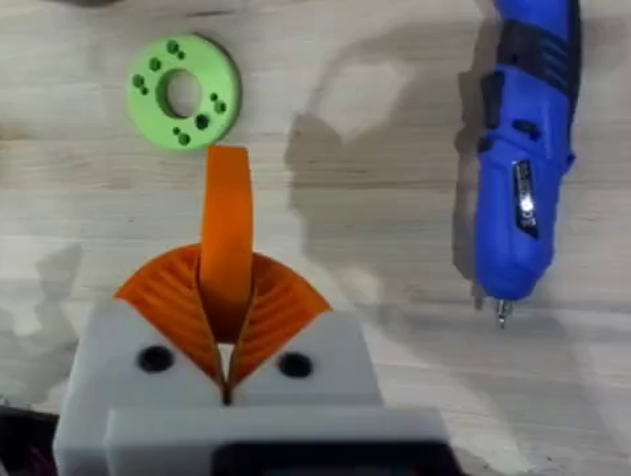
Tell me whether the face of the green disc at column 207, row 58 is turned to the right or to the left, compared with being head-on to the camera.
left
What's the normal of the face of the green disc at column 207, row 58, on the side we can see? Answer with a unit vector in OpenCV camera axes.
[-0.07, 0.26, -0.96]
